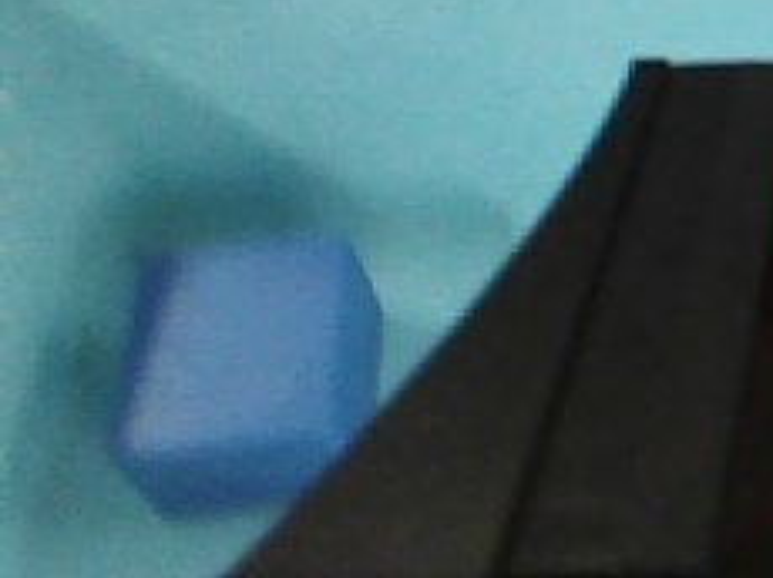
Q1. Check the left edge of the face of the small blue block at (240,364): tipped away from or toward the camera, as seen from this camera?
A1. away

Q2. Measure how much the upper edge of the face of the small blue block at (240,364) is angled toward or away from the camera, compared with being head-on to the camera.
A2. 20 degrees away

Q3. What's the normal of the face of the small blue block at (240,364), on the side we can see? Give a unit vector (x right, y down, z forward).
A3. x=-0.20, y=-0.36, z=-0.91

